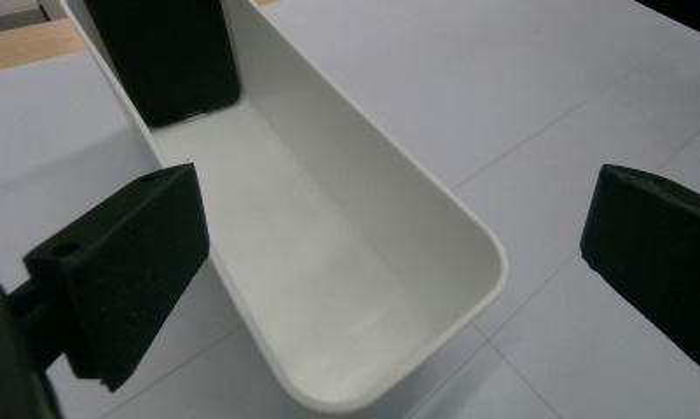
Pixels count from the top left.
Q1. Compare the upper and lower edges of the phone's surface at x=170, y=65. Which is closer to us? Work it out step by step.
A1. Normal (right, down, forward): [0.54, 0.59, -0.61]
Result: The upper edge.

